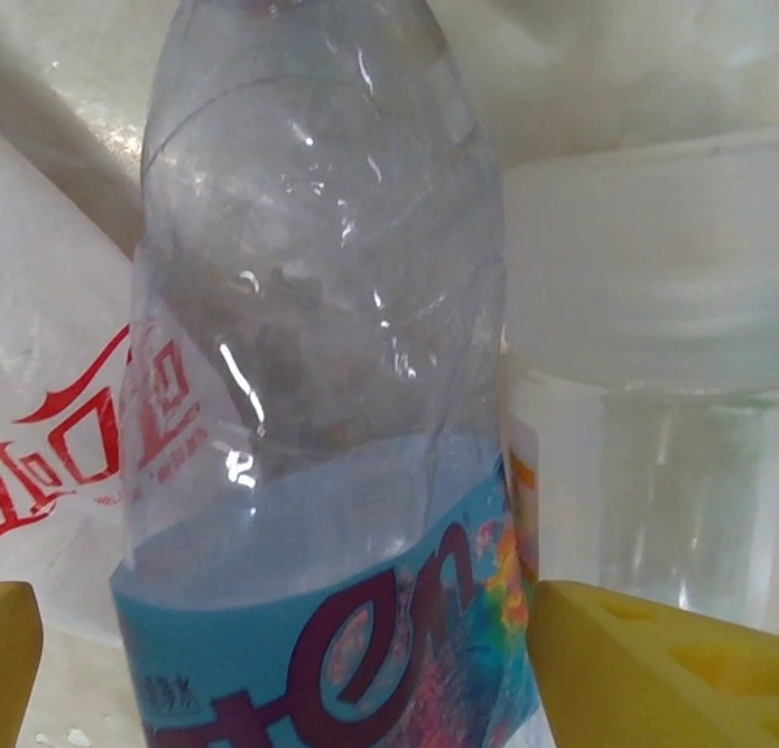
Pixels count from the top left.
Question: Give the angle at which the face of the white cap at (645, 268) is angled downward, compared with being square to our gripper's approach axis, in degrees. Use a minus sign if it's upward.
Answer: -7

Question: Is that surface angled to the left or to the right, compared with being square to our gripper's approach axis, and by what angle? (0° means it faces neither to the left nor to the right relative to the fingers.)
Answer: to the left by 3°

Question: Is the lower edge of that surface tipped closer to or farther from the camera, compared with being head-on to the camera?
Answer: farther from the camera

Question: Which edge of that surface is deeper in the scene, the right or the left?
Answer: the right edge

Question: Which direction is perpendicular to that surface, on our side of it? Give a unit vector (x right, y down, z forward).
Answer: x=0.12, y=0.31, z=-0.94

